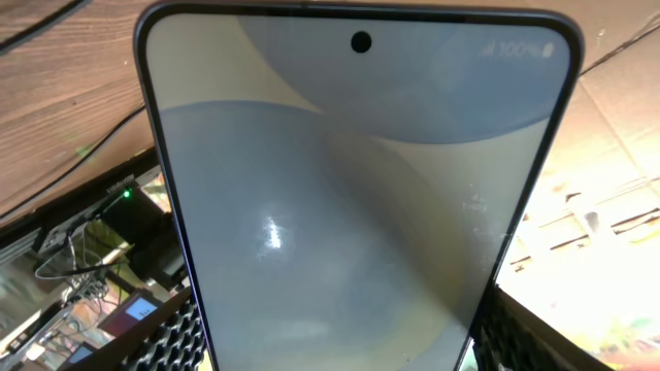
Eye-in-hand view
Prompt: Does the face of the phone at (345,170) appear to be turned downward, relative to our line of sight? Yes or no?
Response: yes

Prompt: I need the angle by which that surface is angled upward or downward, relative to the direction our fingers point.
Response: downward by 1°

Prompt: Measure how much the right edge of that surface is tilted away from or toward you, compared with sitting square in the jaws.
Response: toward me by 2°

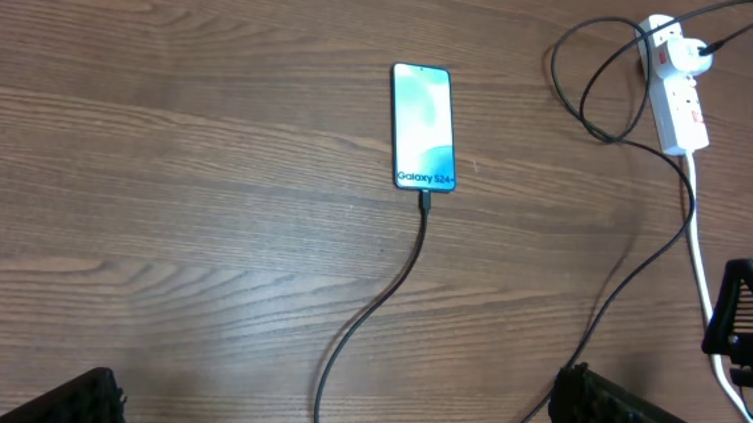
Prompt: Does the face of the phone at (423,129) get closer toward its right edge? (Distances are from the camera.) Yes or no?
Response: no

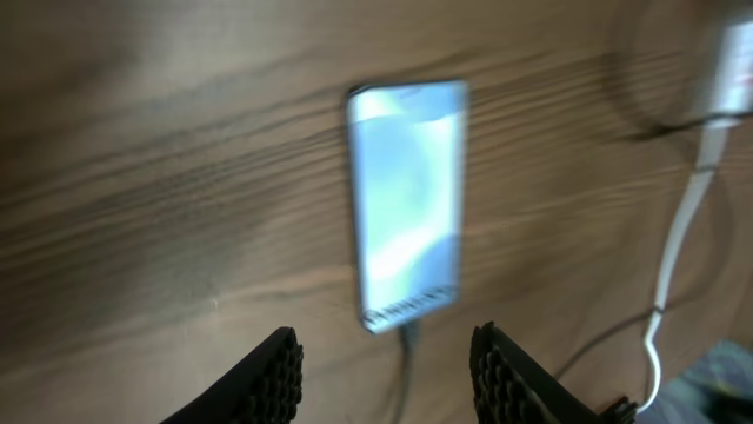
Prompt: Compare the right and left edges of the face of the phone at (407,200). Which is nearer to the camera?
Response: the left edge

